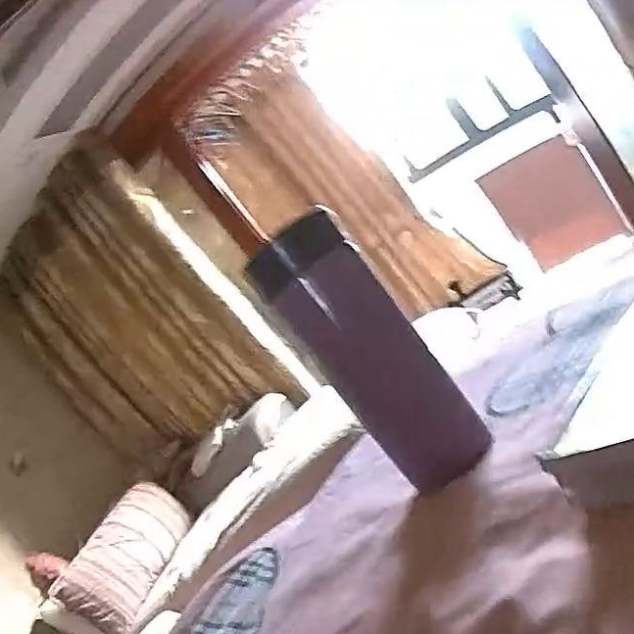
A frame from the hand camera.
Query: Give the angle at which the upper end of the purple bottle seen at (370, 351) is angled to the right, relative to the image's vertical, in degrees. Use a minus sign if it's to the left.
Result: -36
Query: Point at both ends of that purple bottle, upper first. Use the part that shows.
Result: (282, 229) and (461, 476)
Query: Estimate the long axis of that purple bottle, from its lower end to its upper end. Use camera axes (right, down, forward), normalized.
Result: x=-0.60, y=-0.80, z=0.08
